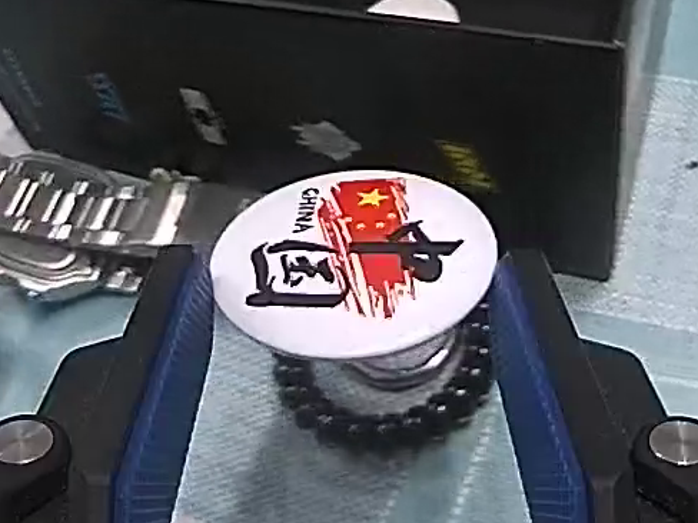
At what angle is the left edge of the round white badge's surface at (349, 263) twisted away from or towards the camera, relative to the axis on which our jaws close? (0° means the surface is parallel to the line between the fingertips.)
Away by 6°
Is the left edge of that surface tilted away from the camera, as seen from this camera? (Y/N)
Y
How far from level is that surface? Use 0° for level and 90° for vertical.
8°
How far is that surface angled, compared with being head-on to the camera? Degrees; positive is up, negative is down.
39
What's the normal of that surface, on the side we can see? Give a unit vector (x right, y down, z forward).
x=-0.11, y=-0.63, z=-0.77
